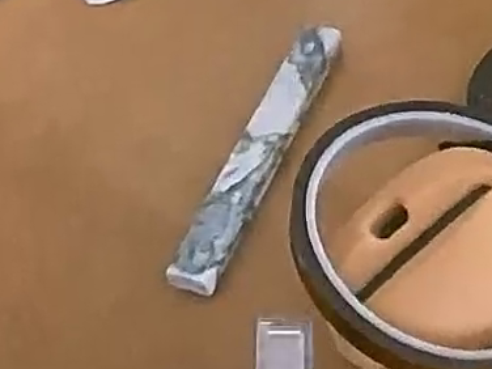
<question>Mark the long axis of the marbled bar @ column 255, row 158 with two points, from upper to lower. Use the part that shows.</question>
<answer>column 330, row 25 and column 182, row 292</answer>
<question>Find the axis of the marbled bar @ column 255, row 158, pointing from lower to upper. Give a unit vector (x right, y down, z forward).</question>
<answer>[0.42, -0.76, 0.49]</answer>
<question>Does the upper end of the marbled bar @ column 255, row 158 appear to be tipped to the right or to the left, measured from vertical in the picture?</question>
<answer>Right</answer>
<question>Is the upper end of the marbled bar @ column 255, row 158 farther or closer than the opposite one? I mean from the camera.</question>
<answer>Farther</answer>
